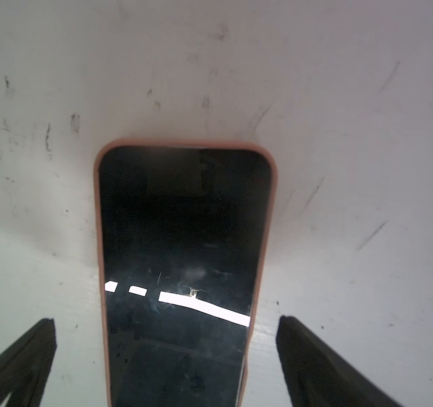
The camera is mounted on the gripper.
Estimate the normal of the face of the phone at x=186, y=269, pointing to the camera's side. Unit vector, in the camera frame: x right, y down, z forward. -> [0.18, 0.31, -0.93]
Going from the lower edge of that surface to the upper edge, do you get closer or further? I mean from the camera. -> Closer.
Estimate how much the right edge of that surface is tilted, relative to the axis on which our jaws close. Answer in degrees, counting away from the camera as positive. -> -2
